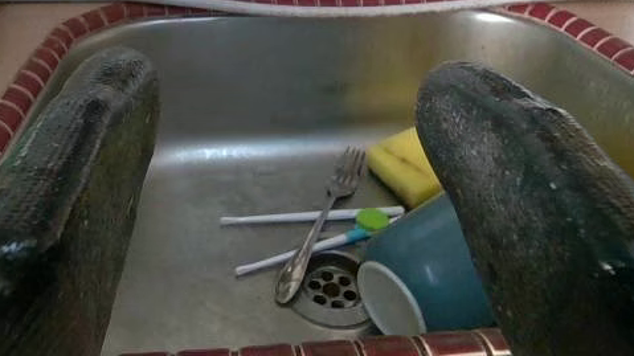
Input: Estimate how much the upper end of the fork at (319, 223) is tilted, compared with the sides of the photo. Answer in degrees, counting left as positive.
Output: -28
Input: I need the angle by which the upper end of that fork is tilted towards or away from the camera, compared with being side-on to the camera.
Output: 44° away from the camera
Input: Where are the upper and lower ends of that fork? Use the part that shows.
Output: (359, 149) and (277, 302)
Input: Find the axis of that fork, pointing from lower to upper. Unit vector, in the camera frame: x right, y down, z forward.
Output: [0.36, -0.58, 0.73]
